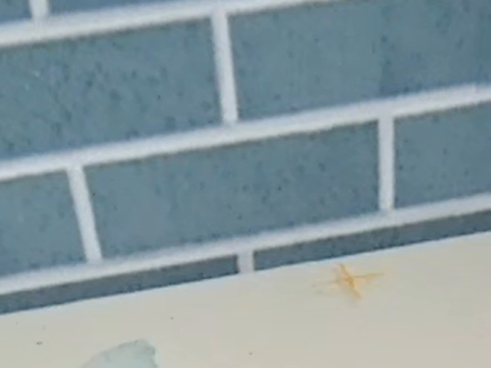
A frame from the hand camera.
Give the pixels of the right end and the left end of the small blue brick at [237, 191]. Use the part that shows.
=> [378, 168] and [95, 213]
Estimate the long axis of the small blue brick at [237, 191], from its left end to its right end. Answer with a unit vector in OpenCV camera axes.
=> x=0.98, y=-0.15, z=0.13
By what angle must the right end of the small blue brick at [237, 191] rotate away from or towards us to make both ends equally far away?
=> turn it 7 degrees towards us
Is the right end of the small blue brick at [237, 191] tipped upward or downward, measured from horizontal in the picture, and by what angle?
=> 9 degrees upward
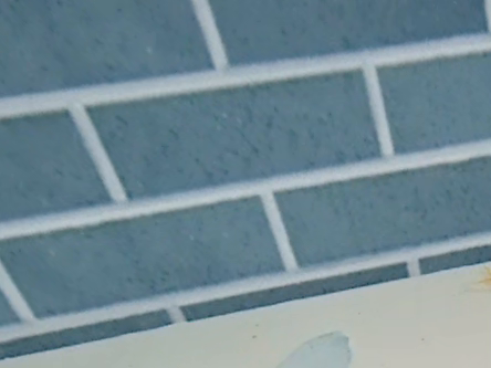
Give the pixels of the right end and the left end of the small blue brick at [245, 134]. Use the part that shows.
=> [372, 113] and [108, 158]
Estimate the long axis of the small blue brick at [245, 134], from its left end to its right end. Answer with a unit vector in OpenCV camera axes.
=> x=0.96, y=-0.28, z=-0.05
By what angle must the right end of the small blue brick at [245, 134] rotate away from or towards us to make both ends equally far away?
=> turn it 2 degrees away from us
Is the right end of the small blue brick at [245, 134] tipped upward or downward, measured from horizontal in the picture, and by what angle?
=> 10 degrees upward
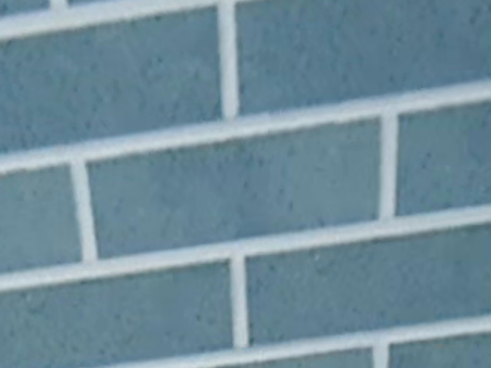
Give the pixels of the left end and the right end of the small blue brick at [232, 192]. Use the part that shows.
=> [92, 213] and [378, 170]
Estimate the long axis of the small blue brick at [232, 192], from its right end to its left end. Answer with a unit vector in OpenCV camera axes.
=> x=-0.99, y=0.10, z=-0.07
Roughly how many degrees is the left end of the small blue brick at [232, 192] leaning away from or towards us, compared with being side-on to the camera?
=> 3 degrees towards us
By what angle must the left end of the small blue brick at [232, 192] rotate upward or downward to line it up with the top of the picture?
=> turn it 9 degrees upward
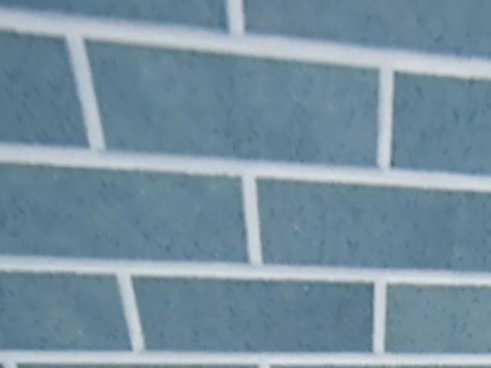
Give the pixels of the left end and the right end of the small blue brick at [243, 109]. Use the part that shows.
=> [96, 97] and [377, 120]
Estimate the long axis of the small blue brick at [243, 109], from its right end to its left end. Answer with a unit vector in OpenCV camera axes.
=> x=-1.00, y=0.03, z=-0.01
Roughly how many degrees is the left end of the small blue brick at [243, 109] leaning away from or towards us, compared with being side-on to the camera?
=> 1 degree towards us
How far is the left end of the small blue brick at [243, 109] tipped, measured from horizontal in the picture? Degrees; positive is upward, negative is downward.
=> 5
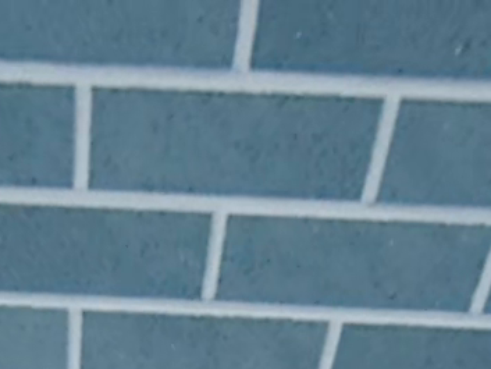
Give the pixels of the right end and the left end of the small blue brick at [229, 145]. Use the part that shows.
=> [371, 151] and [91, 138]
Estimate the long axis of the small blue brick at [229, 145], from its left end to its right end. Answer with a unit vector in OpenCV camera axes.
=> x=0.99, y=0.09, z=0.12
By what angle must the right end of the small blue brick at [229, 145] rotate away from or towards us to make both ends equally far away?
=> turn it 6 degrees towards us
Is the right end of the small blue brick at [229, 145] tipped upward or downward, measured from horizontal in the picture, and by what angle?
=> 3 degrees downward
